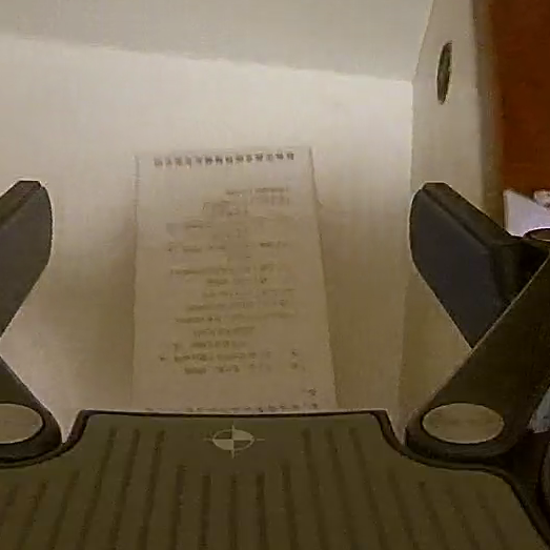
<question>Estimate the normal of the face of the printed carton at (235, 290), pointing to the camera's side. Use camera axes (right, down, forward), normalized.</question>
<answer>(0.02, -0.41, -0.91)</answer>
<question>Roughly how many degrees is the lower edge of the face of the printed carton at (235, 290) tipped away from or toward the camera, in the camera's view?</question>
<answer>toward the camera by 23°</answer>
